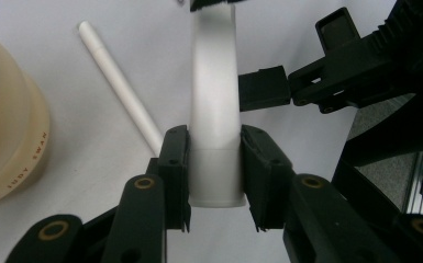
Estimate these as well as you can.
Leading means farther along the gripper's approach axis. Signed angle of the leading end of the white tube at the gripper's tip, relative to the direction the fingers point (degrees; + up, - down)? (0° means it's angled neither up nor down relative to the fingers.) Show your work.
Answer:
Ends: upper column 214, row 5; lower column 214, row 207
Axis, lower to upper (right, down, forward): [0.00, -0.99, 0.16]
Fingers: [-0.08, -0.30, 0.95]
Result: 63
